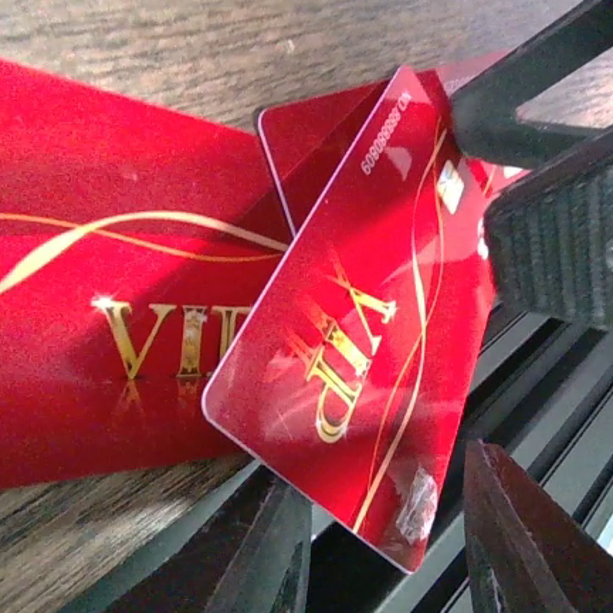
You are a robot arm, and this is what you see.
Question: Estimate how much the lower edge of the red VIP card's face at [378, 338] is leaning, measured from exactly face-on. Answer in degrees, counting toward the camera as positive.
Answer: 8

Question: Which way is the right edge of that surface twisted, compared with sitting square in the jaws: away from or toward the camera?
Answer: Away from the camera.

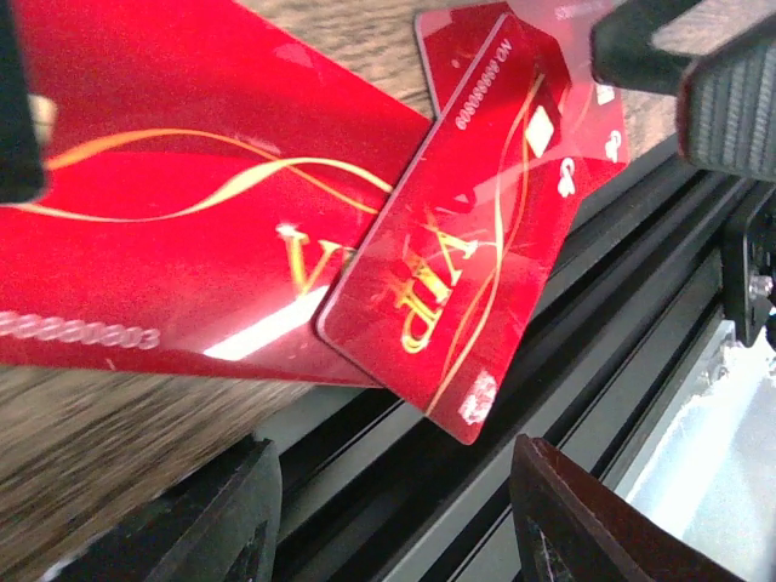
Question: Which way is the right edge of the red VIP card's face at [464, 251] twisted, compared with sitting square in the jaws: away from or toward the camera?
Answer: Away from the camera.

